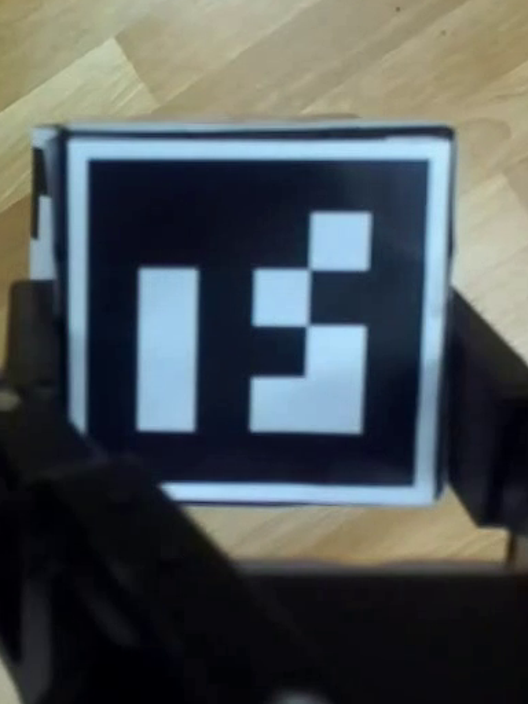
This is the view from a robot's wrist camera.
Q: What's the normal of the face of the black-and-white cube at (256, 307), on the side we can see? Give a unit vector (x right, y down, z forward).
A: x=0.16, y=0.26, z=-0.95
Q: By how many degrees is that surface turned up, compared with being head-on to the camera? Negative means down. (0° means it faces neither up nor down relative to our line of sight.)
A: -13
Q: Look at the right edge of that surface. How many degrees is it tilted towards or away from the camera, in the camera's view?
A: Away from the camera by 9°.
